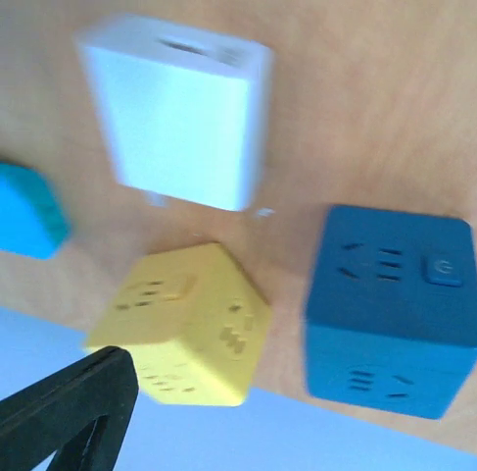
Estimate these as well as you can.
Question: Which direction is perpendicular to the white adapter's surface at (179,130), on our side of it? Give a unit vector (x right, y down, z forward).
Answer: [-0.31, 0.69, -0.65]

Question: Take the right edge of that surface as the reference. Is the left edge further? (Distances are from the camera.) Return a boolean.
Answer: true

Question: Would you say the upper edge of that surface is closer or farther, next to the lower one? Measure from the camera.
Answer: closer

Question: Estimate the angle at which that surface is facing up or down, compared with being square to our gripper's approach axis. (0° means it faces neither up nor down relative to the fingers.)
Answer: 18° down

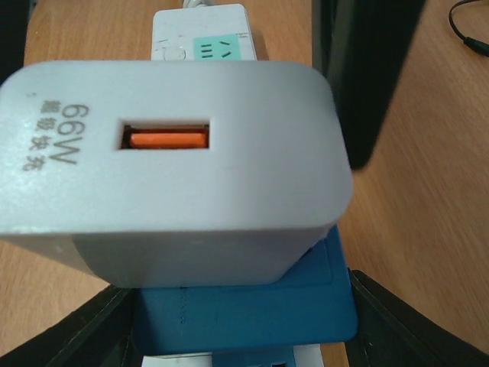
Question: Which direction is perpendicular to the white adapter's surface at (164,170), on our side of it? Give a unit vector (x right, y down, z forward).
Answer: [0.07, -0.35, -0.93]

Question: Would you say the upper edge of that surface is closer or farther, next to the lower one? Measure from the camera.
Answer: farther

